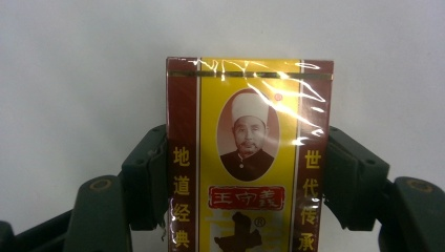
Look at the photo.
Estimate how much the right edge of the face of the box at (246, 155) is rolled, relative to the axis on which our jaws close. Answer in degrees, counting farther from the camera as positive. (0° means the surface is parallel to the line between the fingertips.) -2
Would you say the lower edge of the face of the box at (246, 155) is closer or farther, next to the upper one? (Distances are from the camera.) Farther.
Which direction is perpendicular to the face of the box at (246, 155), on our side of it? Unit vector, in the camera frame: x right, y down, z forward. x=-0.02, y=0.16, z=-0.99
